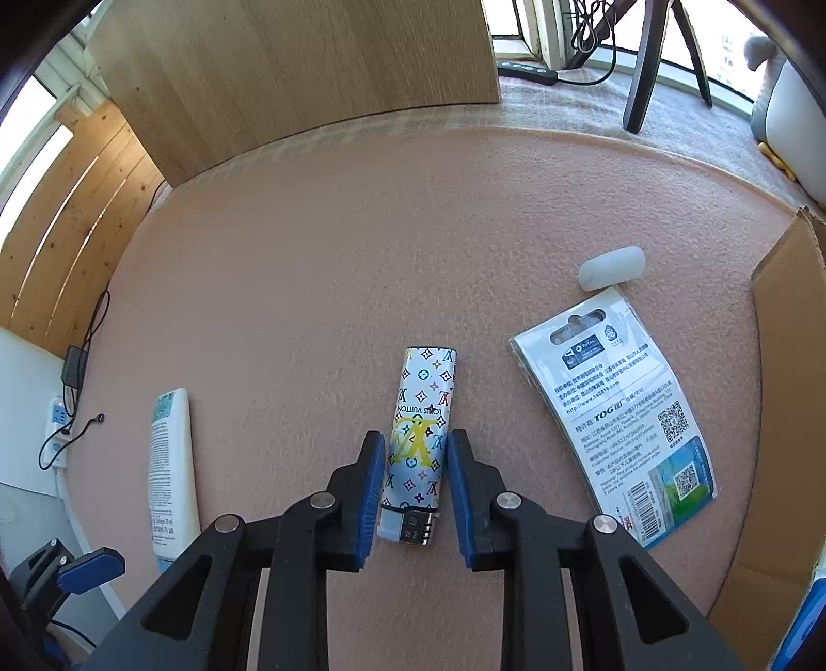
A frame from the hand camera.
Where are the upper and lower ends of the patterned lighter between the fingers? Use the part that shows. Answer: (429, 346) and (404, 543)
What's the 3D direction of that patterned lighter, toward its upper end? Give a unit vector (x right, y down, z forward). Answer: [0.13, -0.92, 0.38]
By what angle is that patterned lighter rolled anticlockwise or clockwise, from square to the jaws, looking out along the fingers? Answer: 8 degrees clockwise.
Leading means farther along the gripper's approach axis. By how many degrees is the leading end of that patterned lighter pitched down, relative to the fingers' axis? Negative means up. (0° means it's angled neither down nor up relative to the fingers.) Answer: -57
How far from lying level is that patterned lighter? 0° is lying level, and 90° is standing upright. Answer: 1 degree.
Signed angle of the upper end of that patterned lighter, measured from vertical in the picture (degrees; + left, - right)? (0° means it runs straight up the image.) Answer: -7
